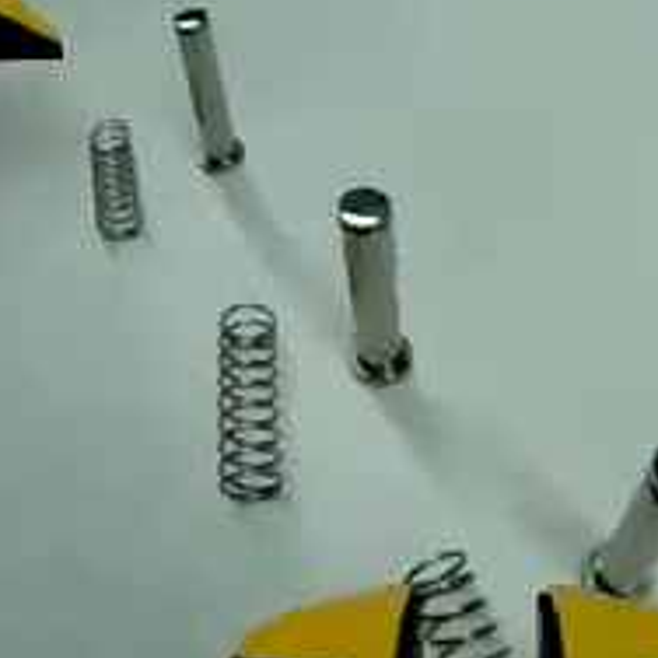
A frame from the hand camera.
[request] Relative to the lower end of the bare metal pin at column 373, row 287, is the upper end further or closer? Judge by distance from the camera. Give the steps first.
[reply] Ends: upper column 362, row 189; lower column 385, row 386
Axis, lower to upper (right, down, forward): x=-0.12, y=-0.58, z=-0.81
Result: closer
